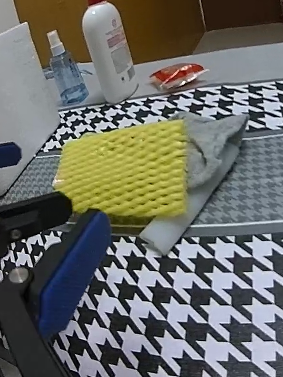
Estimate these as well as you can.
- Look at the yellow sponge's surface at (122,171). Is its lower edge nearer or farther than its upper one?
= Nearer
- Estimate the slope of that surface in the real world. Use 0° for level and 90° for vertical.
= 31 deg
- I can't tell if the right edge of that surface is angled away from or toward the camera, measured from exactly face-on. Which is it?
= Toward the camera
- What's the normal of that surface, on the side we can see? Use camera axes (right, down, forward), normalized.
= [-0.43, -0.25, -0.87]
